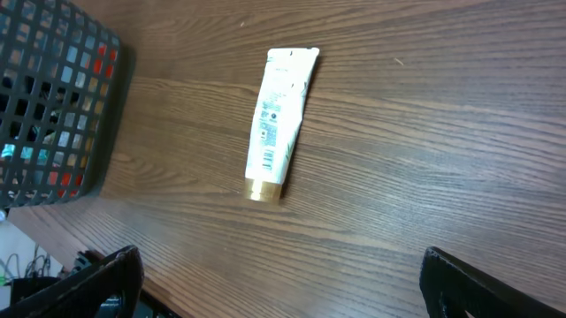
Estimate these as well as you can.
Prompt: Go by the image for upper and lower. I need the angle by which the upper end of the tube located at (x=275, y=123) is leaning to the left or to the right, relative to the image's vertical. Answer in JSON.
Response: {"direction": "right", "degrees": 12}

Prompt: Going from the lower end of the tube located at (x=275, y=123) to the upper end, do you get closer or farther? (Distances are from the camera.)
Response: Farther.

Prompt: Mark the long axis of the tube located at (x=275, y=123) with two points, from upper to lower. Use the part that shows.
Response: (x=292, y=42) and (x=259, y=201)

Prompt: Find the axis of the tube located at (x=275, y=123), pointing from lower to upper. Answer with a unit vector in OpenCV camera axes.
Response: x=0.20, y=-0.97, z=0.15

